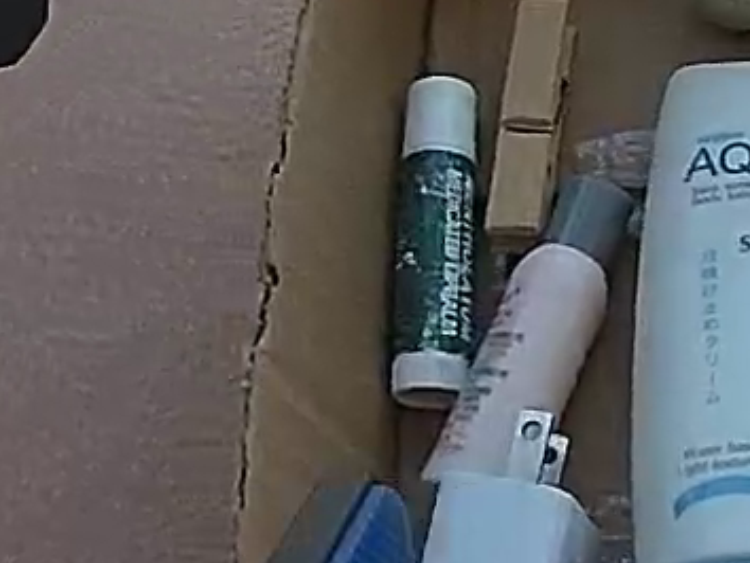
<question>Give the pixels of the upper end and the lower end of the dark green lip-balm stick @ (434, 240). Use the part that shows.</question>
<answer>(446, 75) and (426, 406)</answer>
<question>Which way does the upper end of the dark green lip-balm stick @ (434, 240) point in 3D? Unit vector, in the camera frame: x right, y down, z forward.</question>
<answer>x=0.07, y=-0.92, z=0.38</answer>
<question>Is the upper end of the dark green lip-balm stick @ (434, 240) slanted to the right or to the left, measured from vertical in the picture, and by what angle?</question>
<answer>right by 3°</answer>
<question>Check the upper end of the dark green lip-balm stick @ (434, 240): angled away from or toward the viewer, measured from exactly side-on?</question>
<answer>away</answer>
